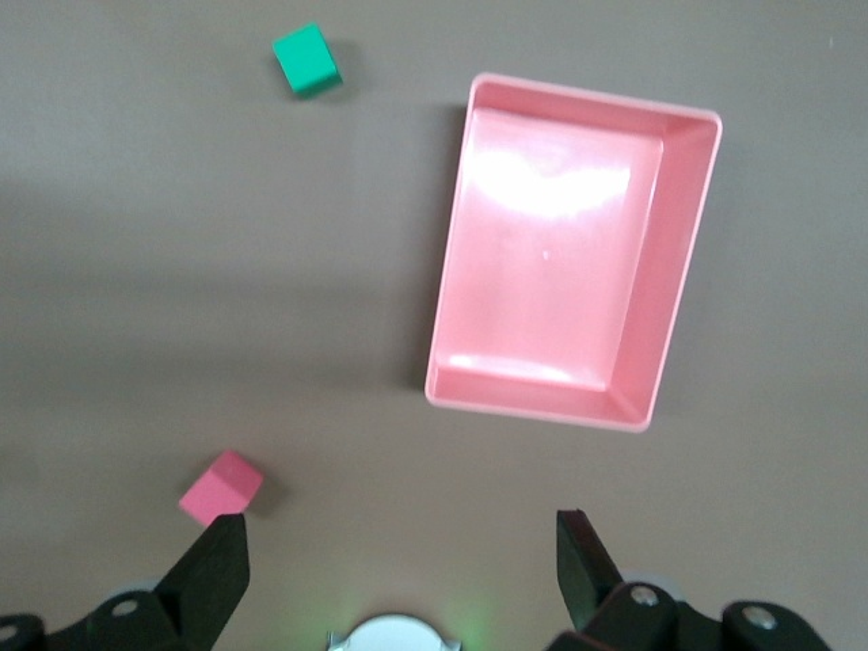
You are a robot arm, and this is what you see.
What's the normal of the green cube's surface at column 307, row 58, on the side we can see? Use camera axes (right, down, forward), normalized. [-0.02, 0.21, -0.98]
